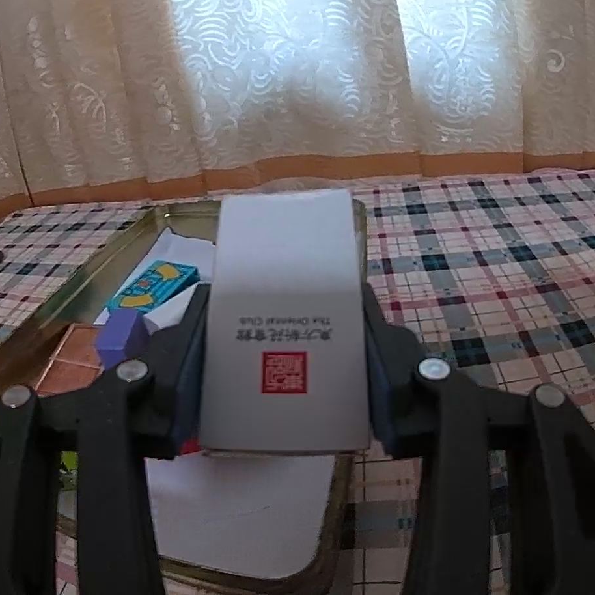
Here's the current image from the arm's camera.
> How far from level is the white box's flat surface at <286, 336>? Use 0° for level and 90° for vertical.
29°
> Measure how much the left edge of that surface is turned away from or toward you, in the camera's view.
3° away from me
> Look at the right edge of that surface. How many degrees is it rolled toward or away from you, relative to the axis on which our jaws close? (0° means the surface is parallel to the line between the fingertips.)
4° toward me
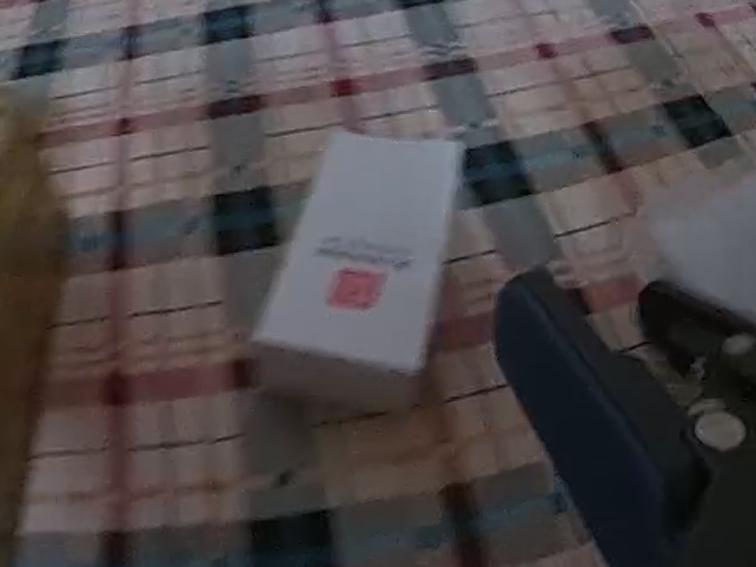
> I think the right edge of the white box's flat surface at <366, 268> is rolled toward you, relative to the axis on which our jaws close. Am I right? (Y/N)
Y
